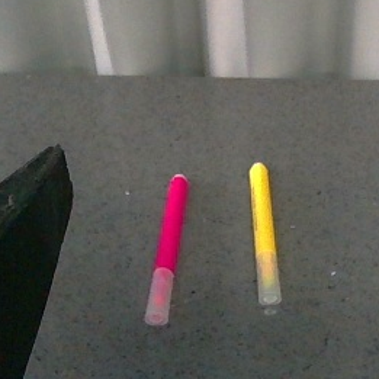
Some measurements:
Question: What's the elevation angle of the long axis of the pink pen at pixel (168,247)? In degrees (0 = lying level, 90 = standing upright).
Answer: 3°

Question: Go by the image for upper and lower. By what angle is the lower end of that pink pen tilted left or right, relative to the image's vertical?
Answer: 10° left

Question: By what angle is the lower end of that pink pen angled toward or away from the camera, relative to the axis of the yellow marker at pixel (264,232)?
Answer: 2° away

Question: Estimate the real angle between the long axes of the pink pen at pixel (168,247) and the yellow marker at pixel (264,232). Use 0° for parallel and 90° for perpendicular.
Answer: 5°

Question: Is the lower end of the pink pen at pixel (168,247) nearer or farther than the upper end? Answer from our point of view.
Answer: nearer

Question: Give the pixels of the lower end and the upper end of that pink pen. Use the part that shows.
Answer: (154,325) and (181,174)

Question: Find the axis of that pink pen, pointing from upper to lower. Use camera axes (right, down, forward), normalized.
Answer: (-0.11, 0.73, -0.68)

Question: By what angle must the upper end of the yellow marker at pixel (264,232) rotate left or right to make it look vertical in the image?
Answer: turn it 5° right

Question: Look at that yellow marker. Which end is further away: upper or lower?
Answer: upper

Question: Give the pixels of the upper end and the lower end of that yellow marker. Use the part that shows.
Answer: (258,163) and (270,305)

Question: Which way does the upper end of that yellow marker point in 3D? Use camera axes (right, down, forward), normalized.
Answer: (0.03, -0.71, 0.71)

